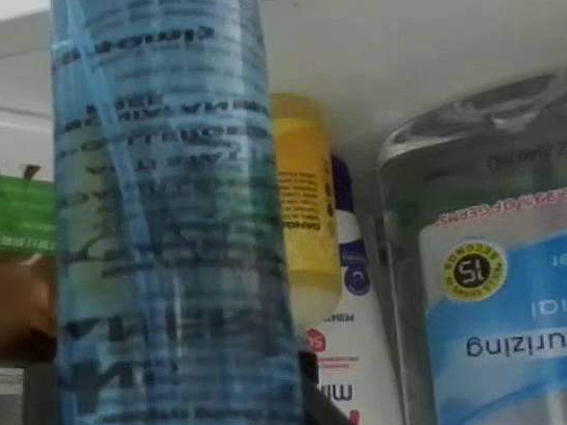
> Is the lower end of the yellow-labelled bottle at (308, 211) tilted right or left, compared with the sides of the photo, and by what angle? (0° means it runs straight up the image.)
5 deg right.
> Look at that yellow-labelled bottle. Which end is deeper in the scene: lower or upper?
The upper end.
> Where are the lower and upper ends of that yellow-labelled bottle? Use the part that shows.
(318, 329) and (298, 89)
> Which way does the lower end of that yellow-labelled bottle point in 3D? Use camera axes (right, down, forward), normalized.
[0.09, 0.94, -0.34]
